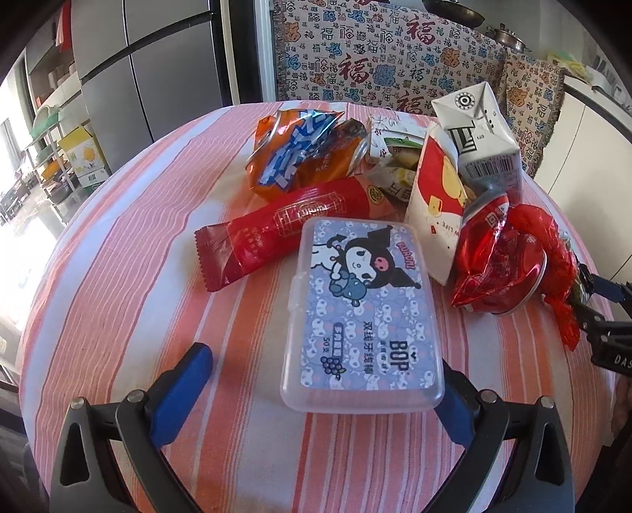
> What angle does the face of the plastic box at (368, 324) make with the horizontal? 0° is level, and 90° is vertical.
4 deg
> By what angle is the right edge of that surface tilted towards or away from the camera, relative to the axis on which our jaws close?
Towards by 1 deg
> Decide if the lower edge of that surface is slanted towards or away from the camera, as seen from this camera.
Towards
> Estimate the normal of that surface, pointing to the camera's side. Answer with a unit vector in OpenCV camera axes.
[0.01, -0.57, -0.82]
